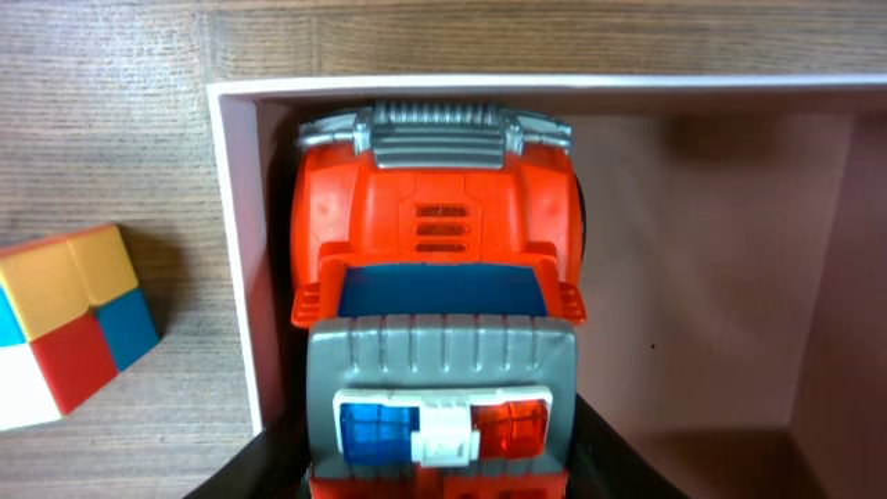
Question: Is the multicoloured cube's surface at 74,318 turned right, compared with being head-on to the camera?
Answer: yes

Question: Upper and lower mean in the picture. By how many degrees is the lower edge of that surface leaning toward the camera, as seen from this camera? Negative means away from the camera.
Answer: 8

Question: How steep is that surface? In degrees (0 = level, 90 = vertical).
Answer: 89 degrees

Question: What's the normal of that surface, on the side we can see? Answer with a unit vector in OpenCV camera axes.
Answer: x=0.99, y=-0.14, z=-0.02

